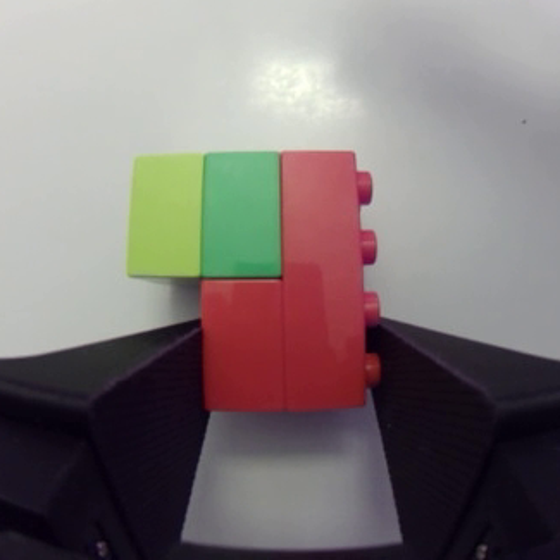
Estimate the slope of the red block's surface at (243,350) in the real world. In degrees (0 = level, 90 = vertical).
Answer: 3°
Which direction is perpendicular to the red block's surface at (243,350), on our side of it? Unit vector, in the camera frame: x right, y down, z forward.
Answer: x=-0.03, y=-0.05, z=-1.00
